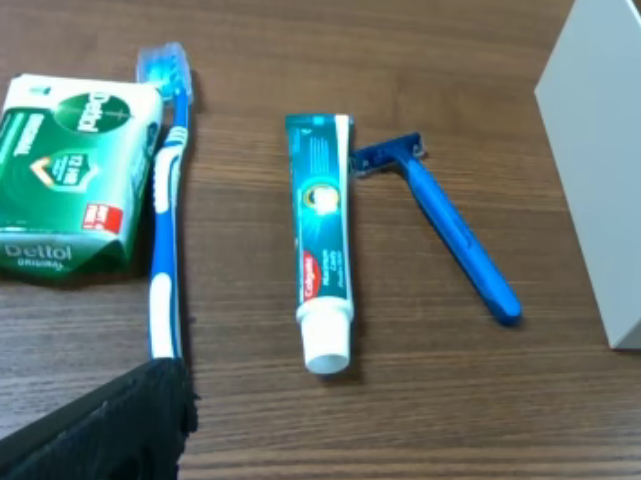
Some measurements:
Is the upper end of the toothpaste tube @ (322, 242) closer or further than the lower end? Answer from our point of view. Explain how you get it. Ends: upper (318, 114); lower (326, 374)
Axis, lower to upper (right, down, forward): (-0.03, -0.77, 0.63)
Result: further
